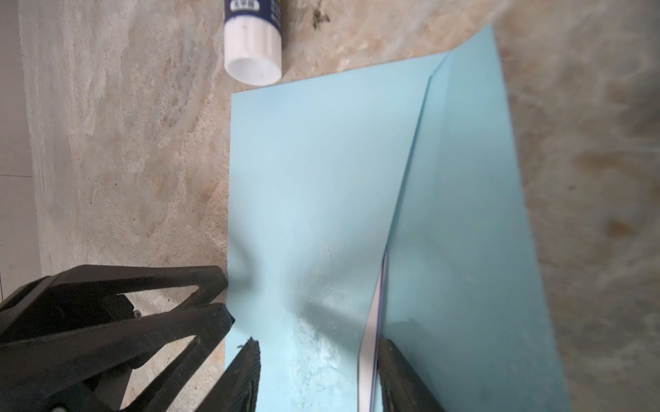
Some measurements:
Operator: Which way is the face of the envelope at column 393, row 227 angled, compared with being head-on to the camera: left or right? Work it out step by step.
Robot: Normal (right, down, forward): (-0.47, 0.02, -0.88)
Result: left
